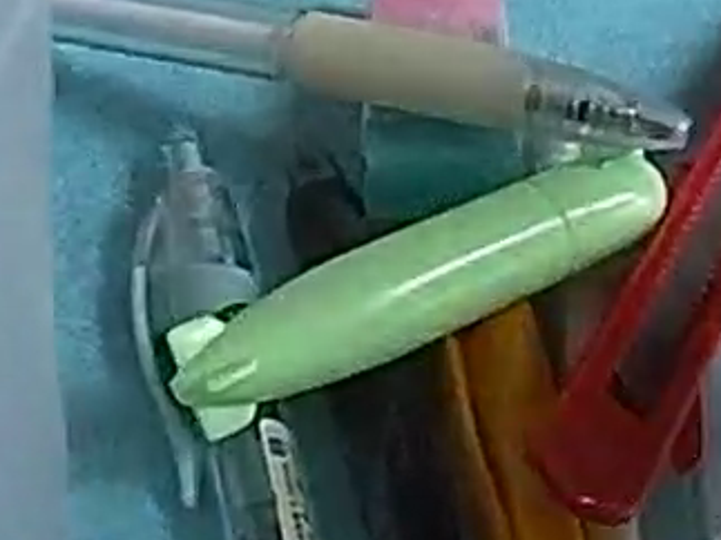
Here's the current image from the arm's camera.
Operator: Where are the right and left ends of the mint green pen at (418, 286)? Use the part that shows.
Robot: (665, 179) and (173, 397)
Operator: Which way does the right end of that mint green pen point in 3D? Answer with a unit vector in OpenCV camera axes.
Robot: (0.83, -0.36, 0.41)
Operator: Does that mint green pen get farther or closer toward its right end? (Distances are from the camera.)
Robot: farther
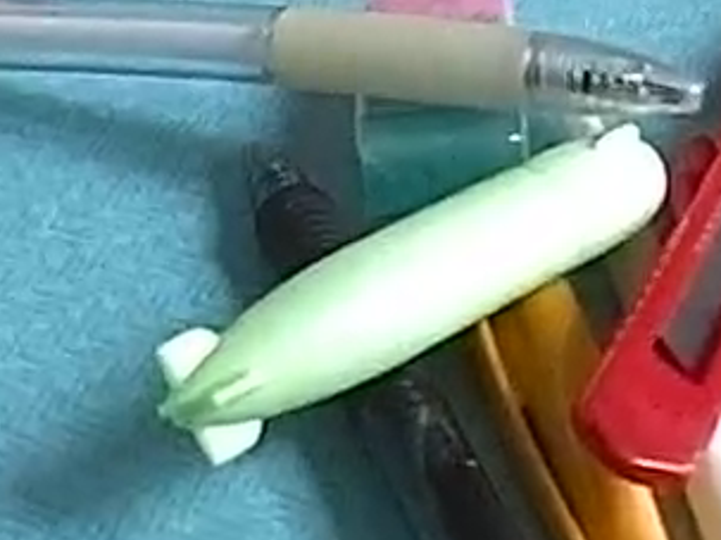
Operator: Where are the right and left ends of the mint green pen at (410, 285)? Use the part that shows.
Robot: (660, 157) and (164, 422)
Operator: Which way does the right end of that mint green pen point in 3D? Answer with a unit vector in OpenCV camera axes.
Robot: (0.76, -0.41, 0.50)
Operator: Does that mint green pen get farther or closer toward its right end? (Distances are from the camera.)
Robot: farther
